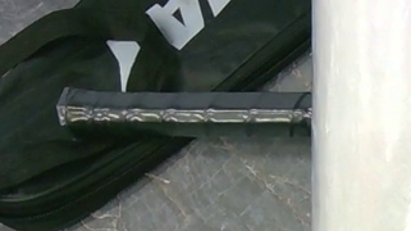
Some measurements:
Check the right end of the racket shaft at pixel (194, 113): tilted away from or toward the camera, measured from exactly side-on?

toward

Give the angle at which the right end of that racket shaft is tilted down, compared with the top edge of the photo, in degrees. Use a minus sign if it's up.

0

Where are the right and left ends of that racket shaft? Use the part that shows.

(311, 113) and (57, 112)

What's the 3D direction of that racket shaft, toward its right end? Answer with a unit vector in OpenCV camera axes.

x=0.90, y=-0.06, z=-0.44

